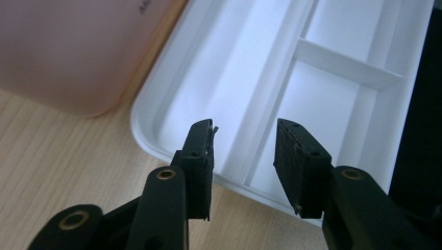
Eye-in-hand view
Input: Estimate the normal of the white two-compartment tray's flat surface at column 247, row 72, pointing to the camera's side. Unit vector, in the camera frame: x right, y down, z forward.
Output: (0.03, -0.23, -0.97)
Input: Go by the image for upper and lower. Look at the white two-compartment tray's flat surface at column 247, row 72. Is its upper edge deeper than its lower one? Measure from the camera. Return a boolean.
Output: True
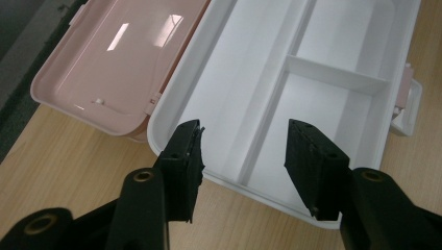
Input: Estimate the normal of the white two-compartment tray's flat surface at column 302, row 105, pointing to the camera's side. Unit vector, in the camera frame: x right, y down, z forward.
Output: (-0.14, -0.29, -0.95)
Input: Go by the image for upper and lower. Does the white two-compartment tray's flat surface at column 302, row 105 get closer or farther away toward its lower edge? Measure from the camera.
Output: Closer.
